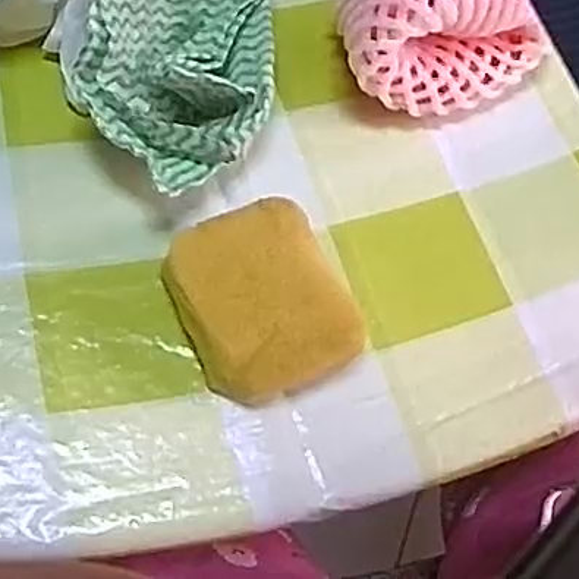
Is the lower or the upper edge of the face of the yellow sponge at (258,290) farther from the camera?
The upper edge
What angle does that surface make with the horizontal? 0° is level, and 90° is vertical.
5 degrees
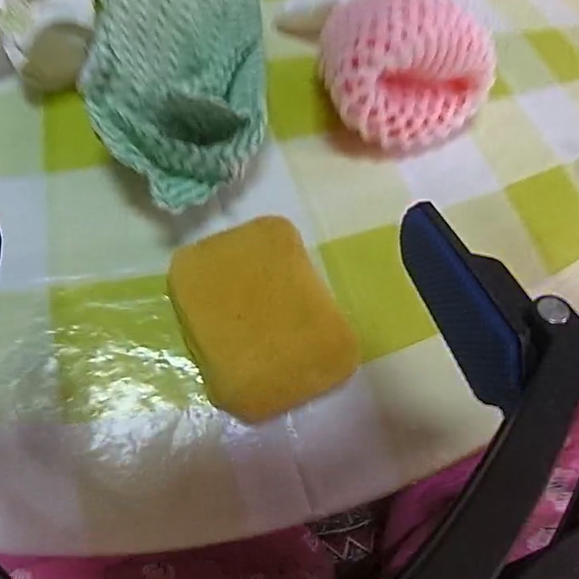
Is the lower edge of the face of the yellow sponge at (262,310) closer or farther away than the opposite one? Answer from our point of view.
Closer
